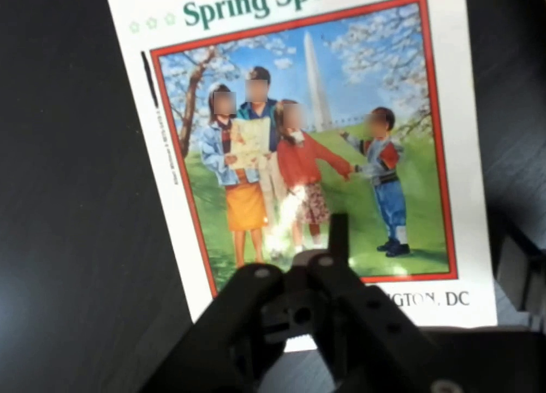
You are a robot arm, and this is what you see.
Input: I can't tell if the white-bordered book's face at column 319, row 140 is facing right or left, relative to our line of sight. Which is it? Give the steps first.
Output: Normal (right, down, forward): (-0.31, 0.22, -0.92)
Result: Left
